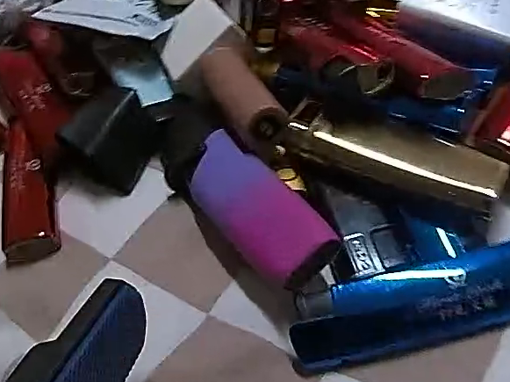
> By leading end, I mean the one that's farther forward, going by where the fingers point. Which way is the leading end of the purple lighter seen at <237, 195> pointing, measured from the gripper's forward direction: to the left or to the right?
Left.
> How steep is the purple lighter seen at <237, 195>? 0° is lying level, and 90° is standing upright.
9 degrees.
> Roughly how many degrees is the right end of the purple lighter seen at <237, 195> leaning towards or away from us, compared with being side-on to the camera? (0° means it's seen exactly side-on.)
46 degrees towards.
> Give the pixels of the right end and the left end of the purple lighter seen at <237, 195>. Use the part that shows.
<318, 272> and <159, 114>
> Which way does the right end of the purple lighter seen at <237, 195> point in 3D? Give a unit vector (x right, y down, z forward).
(0.54, 0.50, -0.67)
